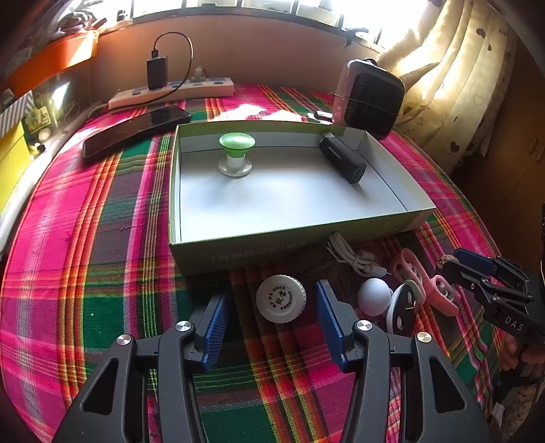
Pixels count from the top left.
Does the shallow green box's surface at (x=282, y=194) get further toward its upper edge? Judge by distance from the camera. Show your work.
Normal (right, down, forward): [0.18, -0.62, -0.76]
Result: Yes.
